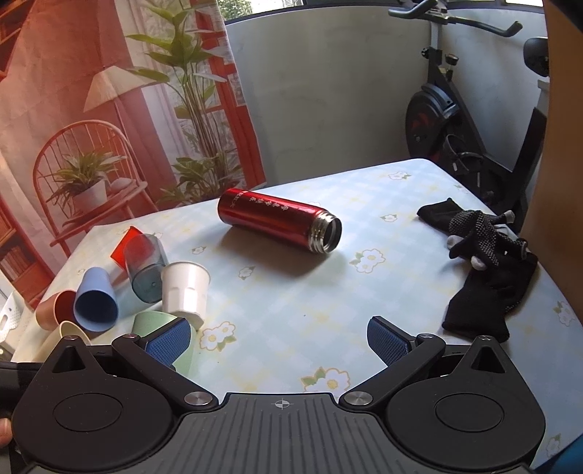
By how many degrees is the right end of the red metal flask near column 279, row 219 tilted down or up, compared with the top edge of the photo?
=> 18° down
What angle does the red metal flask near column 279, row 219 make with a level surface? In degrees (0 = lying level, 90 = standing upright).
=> 2°
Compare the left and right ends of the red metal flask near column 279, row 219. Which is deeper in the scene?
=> left
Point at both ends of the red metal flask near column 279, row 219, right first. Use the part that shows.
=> column 339, row 239 and column 219, row 200
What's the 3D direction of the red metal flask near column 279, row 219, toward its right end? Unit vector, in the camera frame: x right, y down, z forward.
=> x=0.78, y=0.28, z=-0.56
